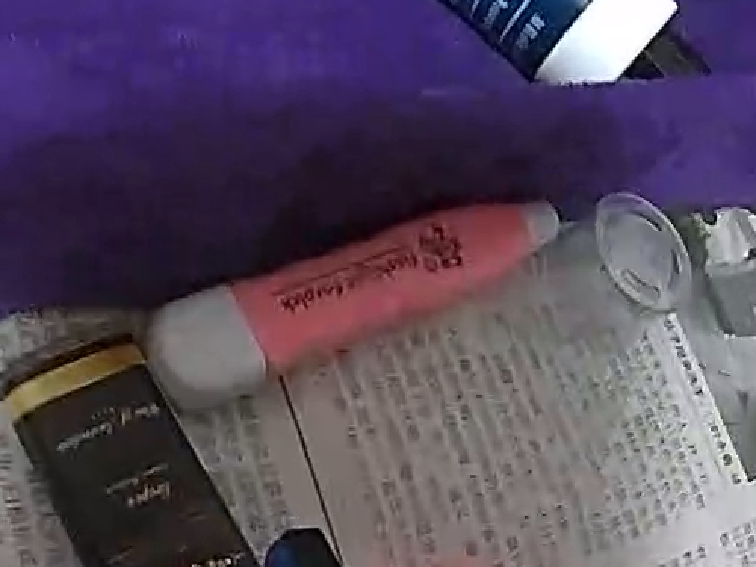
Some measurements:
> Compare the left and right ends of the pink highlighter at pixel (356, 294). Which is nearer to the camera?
The left end
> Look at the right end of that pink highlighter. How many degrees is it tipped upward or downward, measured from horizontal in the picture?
22 degrees upward
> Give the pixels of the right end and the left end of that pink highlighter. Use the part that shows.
(554, 212) and (156, 373)
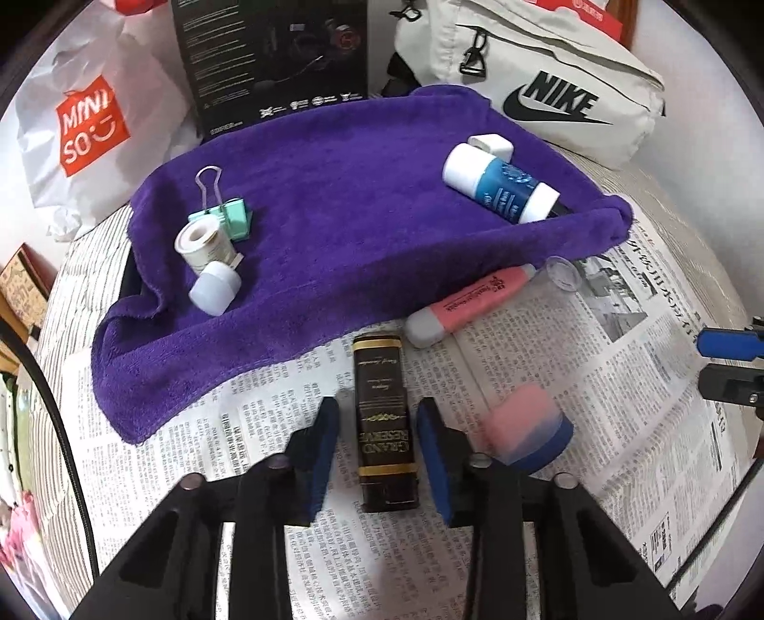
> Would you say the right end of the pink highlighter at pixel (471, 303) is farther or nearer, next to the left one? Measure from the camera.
Farther
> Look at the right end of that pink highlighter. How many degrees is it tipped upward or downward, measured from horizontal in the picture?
31 degrees upward
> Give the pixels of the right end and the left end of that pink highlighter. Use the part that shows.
(533, 266) and (408, 340)
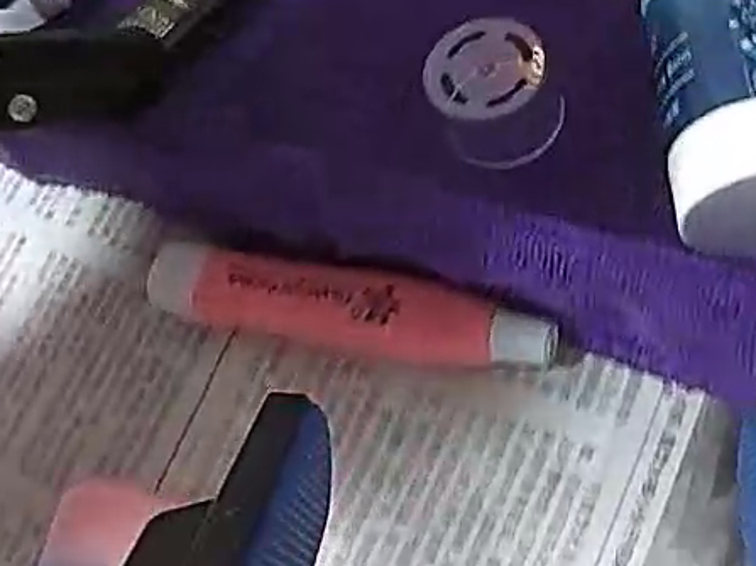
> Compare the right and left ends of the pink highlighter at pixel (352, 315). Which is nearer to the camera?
The right end
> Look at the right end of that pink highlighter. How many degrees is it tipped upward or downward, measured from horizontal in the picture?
11 degrees downward
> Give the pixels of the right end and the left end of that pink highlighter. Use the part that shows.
(560, 351) and (147, 274)
